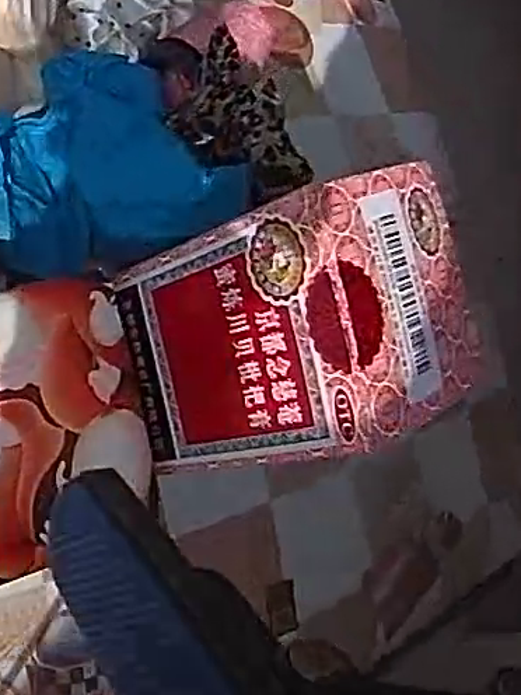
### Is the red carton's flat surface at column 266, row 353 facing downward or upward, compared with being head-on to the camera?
downward

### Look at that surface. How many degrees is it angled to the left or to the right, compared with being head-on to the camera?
42 degrees to the left

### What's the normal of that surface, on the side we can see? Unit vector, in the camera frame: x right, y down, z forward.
x=-0.66, y=0.21, z=-0.72

